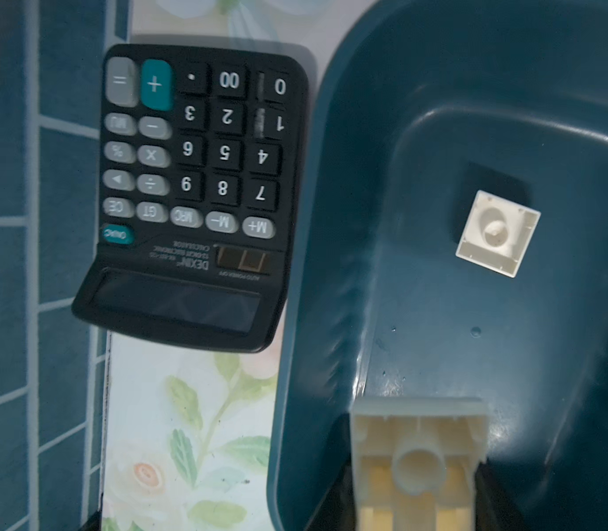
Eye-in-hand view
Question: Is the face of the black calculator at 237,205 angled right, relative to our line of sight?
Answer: No

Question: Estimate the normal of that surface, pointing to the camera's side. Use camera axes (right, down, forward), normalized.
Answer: (-0.44, 0.03, -0.90)

